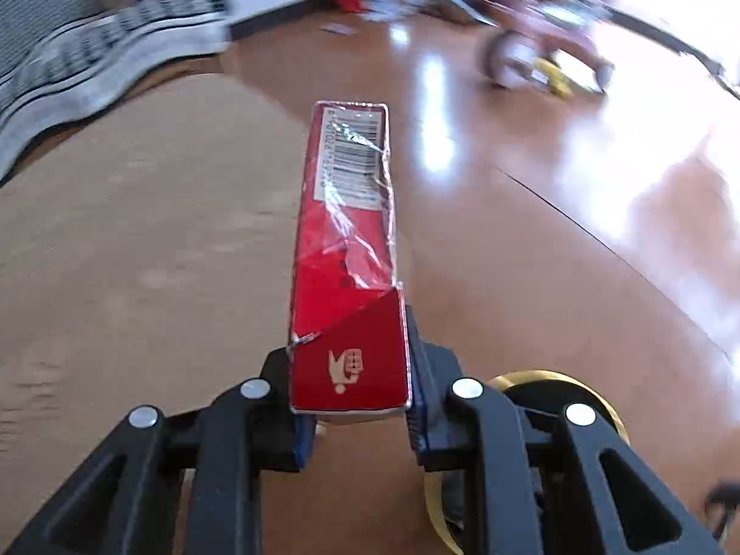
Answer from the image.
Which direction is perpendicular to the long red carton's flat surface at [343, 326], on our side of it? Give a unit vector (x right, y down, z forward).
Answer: [-0.08, -0.45, -0.89]
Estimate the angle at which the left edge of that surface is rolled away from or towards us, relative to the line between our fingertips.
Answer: 6 degrees away
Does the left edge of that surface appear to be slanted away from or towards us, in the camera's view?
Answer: away
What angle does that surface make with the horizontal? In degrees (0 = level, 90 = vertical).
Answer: 5 degrees
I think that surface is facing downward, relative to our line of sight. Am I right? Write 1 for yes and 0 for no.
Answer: 0
